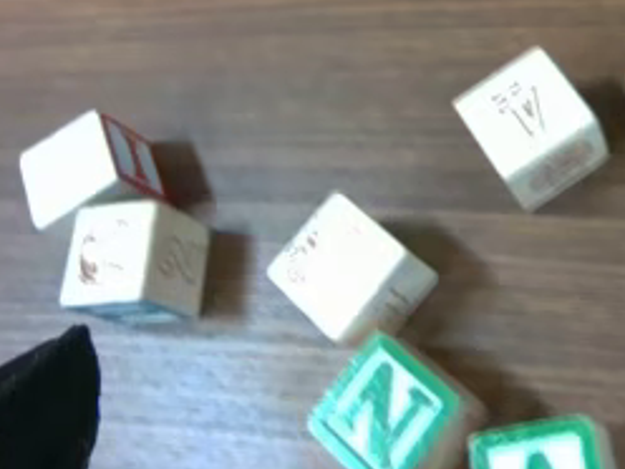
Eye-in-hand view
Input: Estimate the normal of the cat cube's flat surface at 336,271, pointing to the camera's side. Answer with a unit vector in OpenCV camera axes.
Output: (-0.42, -0.26, -0.87)
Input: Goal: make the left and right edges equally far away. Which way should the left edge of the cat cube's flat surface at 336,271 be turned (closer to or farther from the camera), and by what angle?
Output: Turn it 24° closer to the camera.
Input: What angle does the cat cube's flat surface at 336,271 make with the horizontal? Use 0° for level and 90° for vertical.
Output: 2°.
